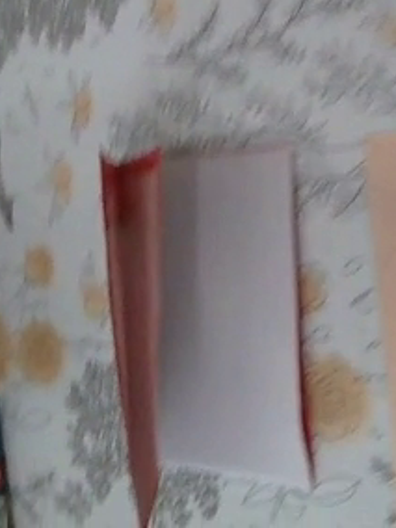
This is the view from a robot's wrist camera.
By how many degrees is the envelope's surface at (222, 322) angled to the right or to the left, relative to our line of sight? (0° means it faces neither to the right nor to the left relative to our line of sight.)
34 degrees left
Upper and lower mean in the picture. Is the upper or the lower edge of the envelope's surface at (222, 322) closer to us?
Upper
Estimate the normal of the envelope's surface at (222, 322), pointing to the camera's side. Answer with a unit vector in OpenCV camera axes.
(-0.57, 0.10, -0.81)
